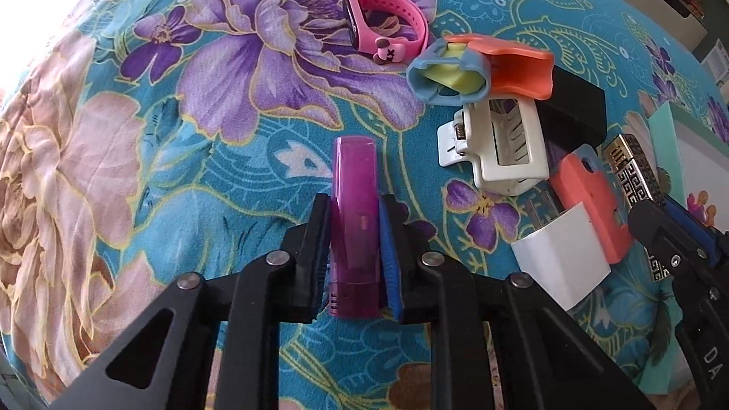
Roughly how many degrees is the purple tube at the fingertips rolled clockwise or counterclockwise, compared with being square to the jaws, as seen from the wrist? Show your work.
Ends: upper (354, 135); lower (354, 319)
Axis, lower to upper (right, down, forward): [-0.01, -0.98, 0.22]
Fingers: [-0.05, -0.51, 0.86]
Result: 0°
